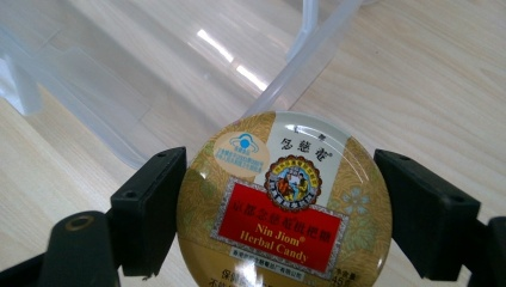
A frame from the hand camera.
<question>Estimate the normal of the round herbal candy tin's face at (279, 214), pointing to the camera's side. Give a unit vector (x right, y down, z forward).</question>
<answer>[-0.06, -0.08, -0.99]</answer>
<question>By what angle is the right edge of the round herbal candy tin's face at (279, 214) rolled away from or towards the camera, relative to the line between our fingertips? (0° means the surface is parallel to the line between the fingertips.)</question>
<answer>4 deg towards the camera</answer>
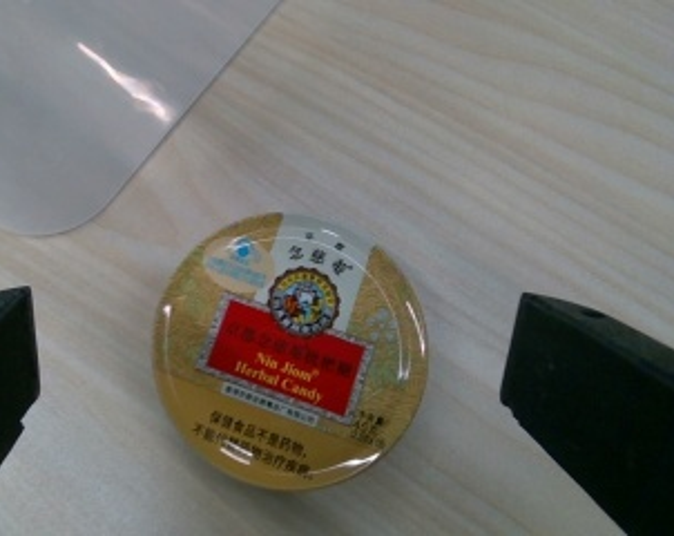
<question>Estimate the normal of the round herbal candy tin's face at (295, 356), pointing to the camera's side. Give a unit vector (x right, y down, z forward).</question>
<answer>[0.20, -0.21, -0.96]</answer>
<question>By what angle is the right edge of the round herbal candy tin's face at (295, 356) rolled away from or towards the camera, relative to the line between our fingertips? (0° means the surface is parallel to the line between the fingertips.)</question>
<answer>2 deg towards the camera</answer>
